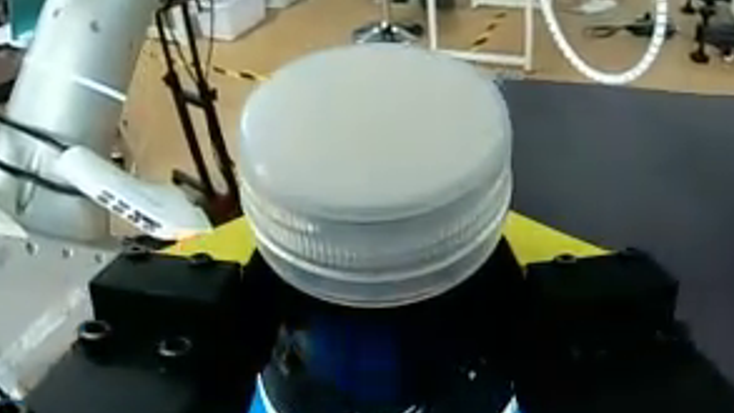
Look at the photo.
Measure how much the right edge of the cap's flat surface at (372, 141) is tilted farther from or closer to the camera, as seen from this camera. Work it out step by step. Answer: Normal (right, down, forward): (-0.06, -0.50, -0.86)
Result: 4° closer
